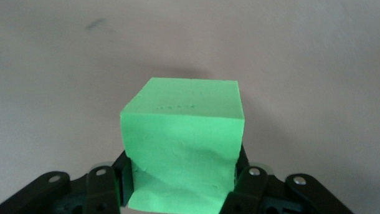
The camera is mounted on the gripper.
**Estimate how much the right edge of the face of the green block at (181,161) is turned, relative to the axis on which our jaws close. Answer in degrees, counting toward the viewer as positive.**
3

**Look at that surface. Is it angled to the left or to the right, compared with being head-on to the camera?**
to the left

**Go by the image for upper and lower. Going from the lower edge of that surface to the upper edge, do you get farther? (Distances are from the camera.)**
nope

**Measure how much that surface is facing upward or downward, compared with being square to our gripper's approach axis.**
downward by 10°

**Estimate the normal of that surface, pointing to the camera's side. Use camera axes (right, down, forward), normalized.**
[-0.10, 0.42, -0.90]

